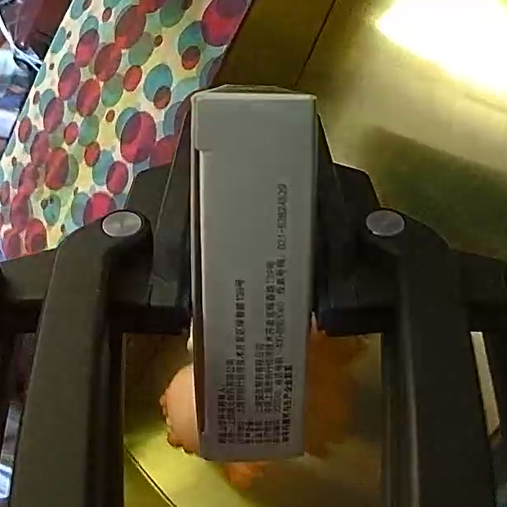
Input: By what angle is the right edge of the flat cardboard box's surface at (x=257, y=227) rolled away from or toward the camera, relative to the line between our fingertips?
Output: 0°
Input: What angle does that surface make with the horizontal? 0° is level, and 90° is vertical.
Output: 40°
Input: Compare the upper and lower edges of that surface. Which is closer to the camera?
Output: Upper
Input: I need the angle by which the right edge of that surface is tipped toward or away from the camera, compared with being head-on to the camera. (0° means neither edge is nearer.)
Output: Away by 1°
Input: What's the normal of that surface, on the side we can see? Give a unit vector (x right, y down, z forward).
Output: x=0.01, y=0.22, z=-0.98
